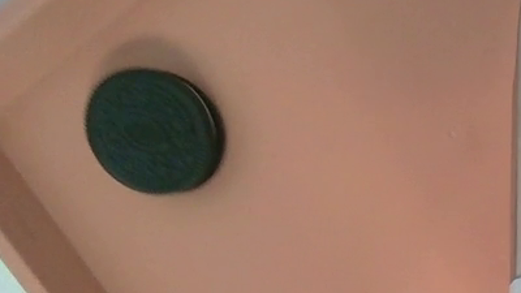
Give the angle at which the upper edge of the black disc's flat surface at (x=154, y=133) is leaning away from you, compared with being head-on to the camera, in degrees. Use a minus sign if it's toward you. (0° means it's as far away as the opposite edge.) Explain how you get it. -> Normal (right, down, forward): x=-0.45, y=0.03, z=-0.89
Result: -2
